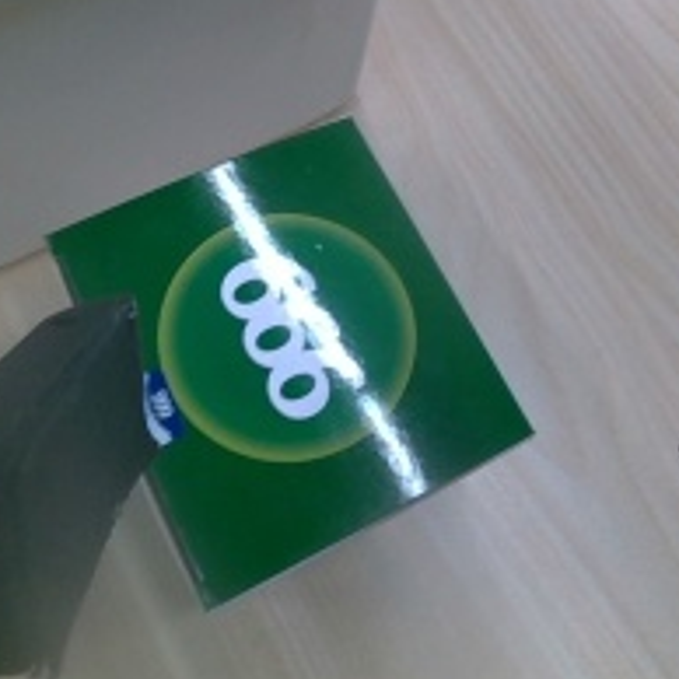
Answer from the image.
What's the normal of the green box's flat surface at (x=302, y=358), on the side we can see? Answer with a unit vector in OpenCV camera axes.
[0.07, -0.27, -0.96]
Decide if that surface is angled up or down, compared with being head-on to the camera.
up
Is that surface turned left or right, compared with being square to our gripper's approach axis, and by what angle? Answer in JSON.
{"direction": "right", "degrees": 6}
